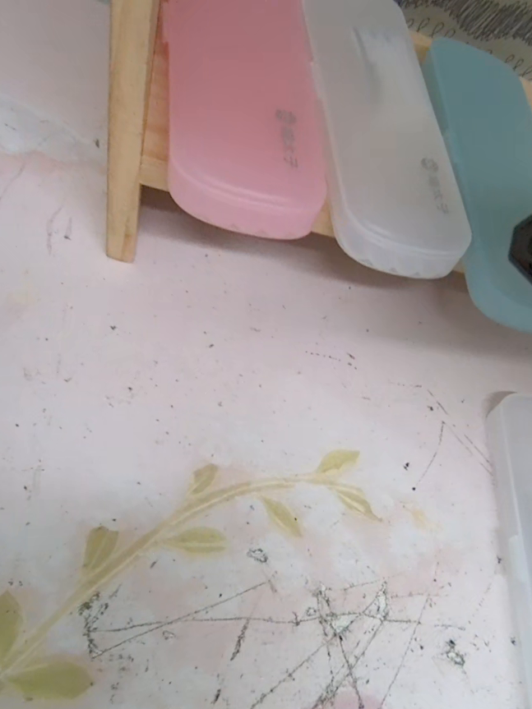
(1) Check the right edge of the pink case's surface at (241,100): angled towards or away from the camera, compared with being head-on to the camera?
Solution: away
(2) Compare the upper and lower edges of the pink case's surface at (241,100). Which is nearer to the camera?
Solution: lower
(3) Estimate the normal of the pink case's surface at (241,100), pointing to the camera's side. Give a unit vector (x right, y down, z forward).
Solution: x=0.23, y=-0.60, z=-0.77
